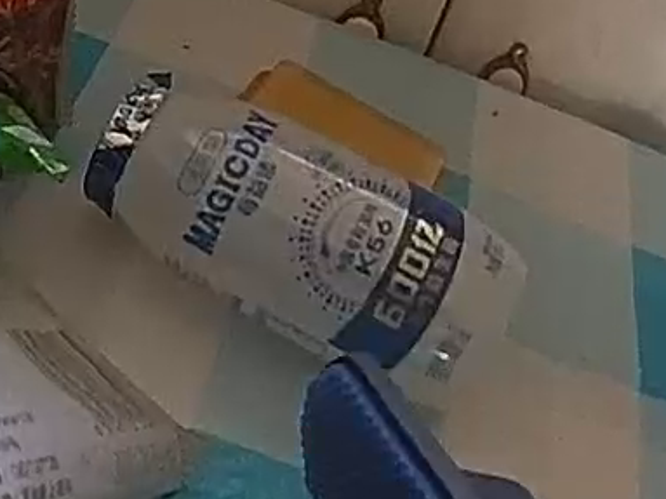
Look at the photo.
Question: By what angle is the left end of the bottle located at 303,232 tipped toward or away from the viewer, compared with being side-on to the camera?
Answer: away from the viewer by 5 degrees

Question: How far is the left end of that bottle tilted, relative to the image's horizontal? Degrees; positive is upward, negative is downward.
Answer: 28

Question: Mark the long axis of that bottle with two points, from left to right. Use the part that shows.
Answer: 104,128 and 499,336

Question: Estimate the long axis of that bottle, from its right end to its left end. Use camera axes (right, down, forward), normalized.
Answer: x=-0.88, y=-0.46, z=0.05

